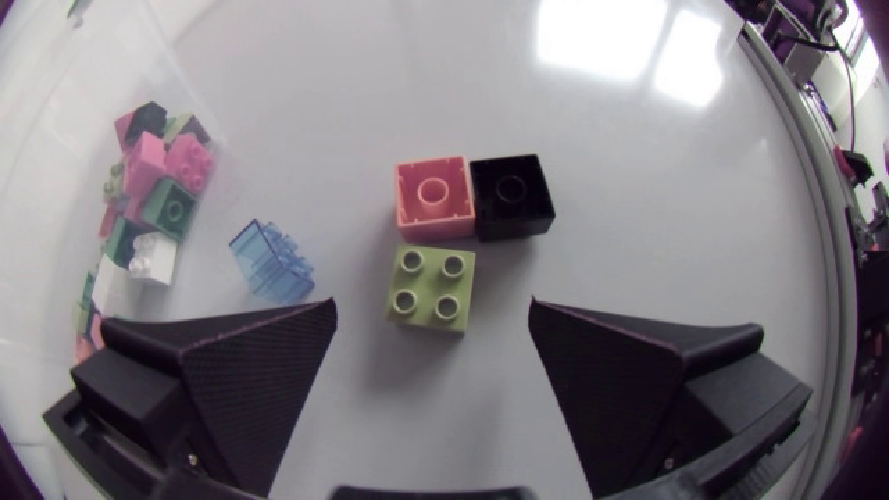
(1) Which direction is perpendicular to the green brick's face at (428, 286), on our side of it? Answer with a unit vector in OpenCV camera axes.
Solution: x=-0.04, y=-0.30, z=-0.95
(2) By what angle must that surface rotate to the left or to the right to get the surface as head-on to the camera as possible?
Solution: turn it 5 degrees to the right
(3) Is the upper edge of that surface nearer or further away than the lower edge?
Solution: further away
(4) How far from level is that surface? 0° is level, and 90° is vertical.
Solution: 2 degrees
